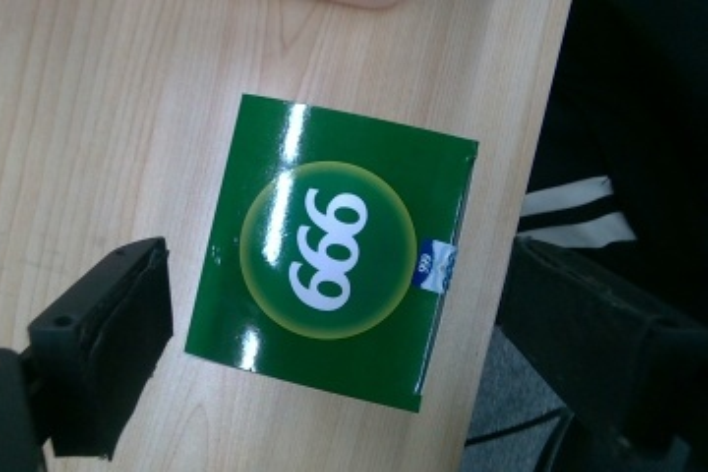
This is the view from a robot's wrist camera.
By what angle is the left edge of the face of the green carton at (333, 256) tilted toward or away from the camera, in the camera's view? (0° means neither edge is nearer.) toward the camera by 2°
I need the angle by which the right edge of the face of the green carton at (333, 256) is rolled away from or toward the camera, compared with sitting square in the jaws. toward the camera by 4°
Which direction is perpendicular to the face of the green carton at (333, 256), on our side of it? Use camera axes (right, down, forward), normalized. (0.08, -0.01, -1.00)
